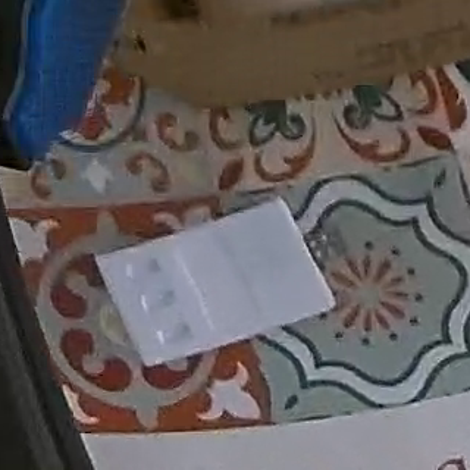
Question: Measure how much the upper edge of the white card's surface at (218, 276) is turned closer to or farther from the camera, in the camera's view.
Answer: Closer by 6°

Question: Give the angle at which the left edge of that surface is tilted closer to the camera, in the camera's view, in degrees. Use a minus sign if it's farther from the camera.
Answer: -8

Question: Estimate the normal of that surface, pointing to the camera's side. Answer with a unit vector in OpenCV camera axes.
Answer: x=-0.12, y=0.05, z=-0.99

